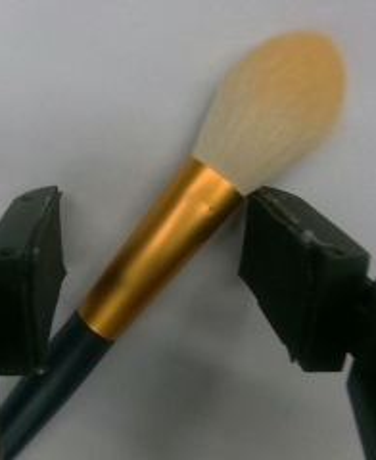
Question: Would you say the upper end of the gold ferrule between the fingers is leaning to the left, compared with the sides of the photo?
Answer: No

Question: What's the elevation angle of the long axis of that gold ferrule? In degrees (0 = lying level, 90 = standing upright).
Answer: 2 deg

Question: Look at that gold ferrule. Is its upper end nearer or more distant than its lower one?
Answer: Nearer

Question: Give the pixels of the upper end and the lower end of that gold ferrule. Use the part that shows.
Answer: 217,173 and 93,330

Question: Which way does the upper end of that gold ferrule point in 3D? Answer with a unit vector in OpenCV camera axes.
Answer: [0.62, -0.78, -0.07]

